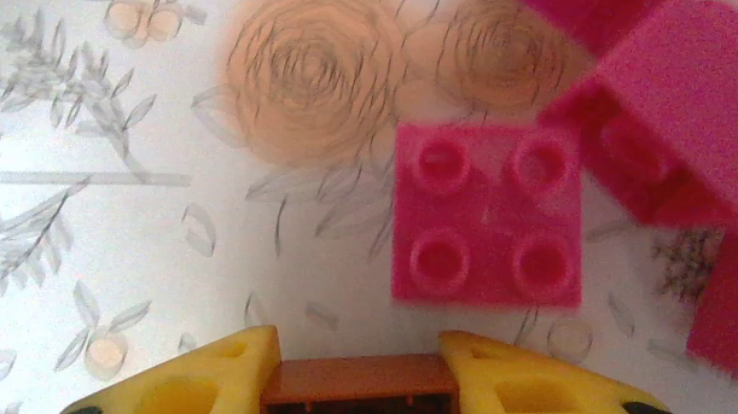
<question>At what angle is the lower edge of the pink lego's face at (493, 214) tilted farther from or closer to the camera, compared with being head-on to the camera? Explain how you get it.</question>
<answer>Normal (right, down, forward): [-0.13, -0.02, -0.99]
Result: 0 degrees.</answer>
